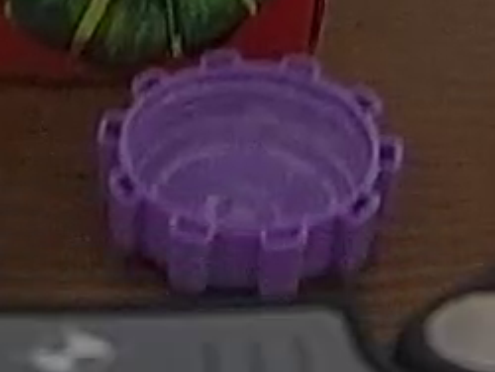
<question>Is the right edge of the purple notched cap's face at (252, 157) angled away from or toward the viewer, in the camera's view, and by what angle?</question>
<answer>6 degrees away from the viewer</answer>
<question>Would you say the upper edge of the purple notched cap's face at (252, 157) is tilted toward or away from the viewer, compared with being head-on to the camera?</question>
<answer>Away from the viewer</answer>
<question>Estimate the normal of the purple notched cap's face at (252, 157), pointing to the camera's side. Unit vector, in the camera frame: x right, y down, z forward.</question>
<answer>(0.07, -0.71, -0.70)</answer>
